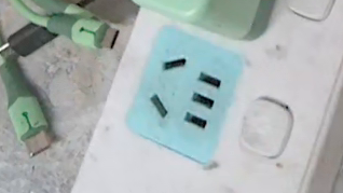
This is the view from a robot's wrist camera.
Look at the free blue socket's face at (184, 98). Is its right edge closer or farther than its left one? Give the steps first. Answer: Normal (right, down, forward): [-0.49, -0.10, -0.87]
Result: Closer
